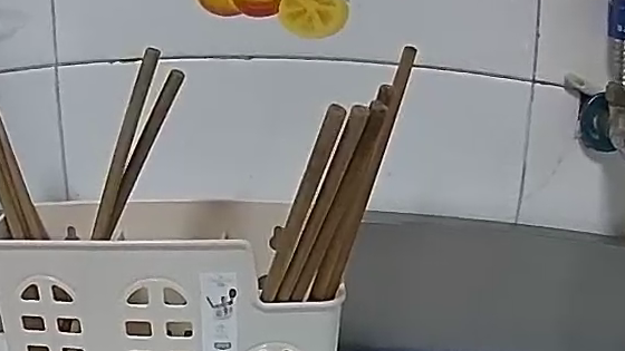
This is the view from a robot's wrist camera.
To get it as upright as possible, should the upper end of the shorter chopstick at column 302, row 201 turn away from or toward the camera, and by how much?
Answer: turn it 26 degrees away from the camera
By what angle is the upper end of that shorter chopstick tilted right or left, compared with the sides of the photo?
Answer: 21 degrees right
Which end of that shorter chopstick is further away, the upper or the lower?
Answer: lower
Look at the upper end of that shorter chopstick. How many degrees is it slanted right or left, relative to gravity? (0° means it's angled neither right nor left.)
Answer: 16 degrees right
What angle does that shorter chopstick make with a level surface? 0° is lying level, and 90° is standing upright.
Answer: 61 degrees
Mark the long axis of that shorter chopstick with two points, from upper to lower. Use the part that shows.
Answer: column 339, row 105 and column 264, row 297
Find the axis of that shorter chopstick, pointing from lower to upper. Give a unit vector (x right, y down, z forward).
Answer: (0.28, -0.73, -0.62)
